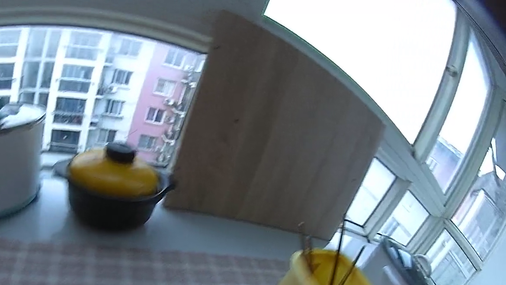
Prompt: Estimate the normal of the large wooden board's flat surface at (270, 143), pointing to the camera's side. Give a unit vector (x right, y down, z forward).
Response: [0.50, 0.26, -0.83]

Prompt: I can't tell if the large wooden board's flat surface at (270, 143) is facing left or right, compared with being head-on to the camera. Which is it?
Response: right

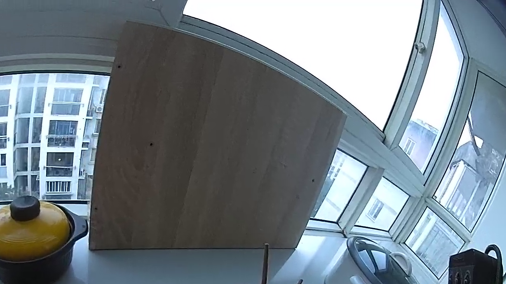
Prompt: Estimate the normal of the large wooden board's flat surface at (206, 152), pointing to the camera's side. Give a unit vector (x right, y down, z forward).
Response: [0.56, 0.20, -0.80]

